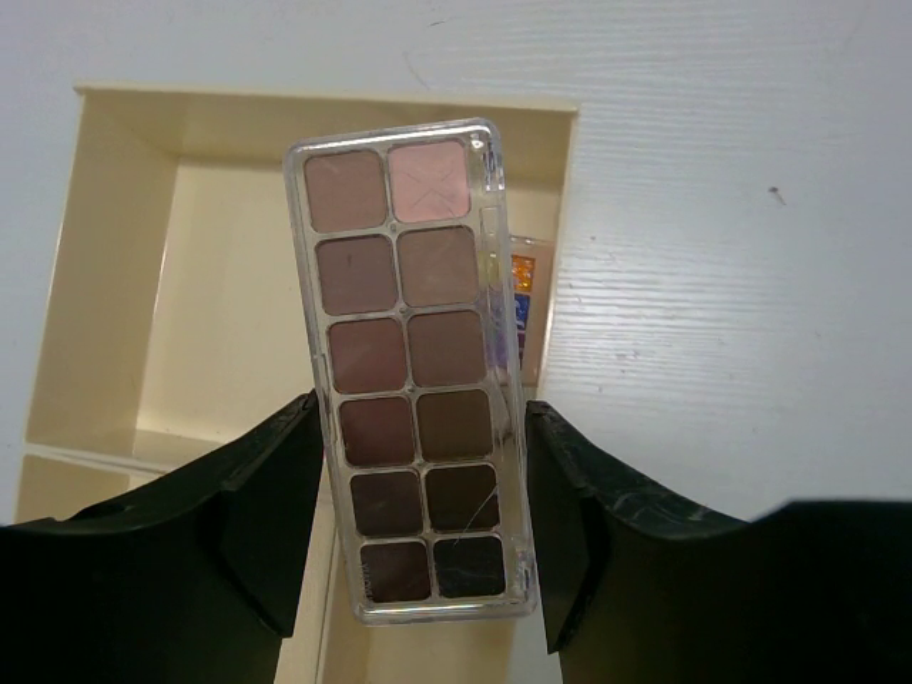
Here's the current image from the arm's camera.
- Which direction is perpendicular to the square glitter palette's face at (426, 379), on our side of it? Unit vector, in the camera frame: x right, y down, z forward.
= [-0.03, 0.17, -0.98]
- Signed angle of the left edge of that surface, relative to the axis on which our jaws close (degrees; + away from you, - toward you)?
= 2
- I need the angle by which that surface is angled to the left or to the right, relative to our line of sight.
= Left by 5 degrees.
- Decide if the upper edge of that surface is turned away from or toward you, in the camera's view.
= Toward.
